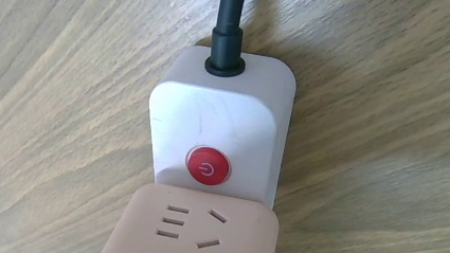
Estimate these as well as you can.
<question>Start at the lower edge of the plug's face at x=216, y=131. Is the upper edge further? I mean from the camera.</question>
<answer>nope</answer>
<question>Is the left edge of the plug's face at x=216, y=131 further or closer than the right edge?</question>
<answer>further</answer>
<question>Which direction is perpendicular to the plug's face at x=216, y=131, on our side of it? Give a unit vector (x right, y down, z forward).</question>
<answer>x=-0.30, y=0.40, z=-0.87</answer>
